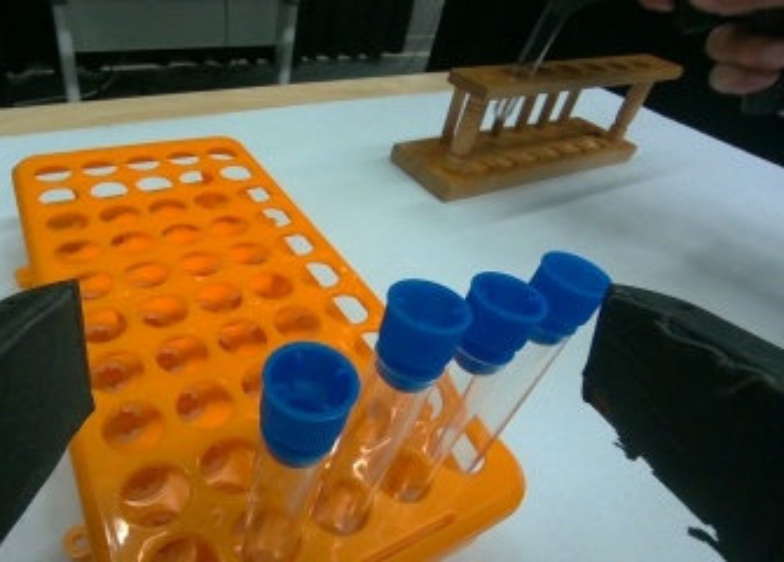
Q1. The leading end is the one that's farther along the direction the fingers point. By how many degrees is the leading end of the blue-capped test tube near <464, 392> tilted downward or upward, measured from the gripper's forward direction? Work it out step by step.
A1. Ends: lower <405, 502>; upper <522, 282>
Axis, upper to lower (right, down, forward): [-0.20, 0.73, 0.66]
Fingers: [-0.19, -0.30, 0.93]
Result: downward by 64 degrees

